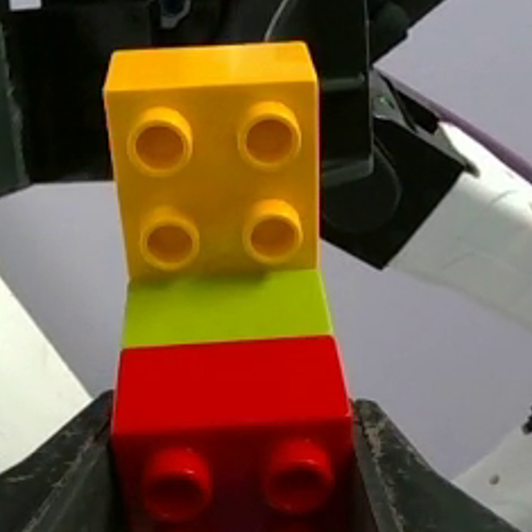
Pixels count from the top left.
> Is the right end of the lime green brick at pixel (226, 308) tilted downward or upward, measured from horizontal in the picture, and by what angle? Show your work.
Ends: right (330, 302); left (121, 314)
Result: Up by 3°.
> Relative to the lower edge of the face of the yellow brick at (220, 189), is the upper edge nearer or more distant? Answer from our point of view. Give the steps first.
Normal (right, down, forward): (0.04, 0.41, -0.91)
Result: Nearer.
